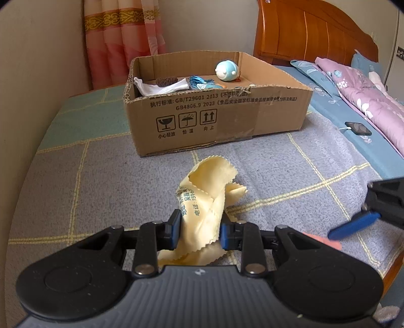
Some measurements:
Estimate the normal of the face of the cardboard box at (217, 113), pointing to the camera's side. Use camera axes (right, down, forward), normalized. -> x=0.30, y=0.69, z=-0.66
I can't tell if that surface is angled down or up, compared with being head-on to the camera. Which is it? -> down
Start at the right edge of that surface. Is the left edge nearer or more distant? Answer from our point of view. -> nearer
